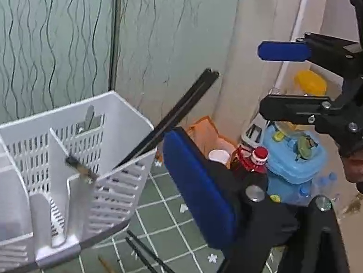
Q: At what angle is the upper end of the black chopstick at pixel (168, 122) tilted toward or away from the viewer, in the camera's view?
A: Toward by 17 degrees.
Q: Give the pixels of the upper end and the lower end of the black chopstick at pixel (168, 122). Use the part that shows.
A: (215, 69) and (117, 170)
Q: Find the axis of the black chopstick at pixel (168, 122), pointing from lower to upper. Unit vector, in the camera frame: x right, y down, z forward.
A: x=0.70, y=-0.66, z=-0.27
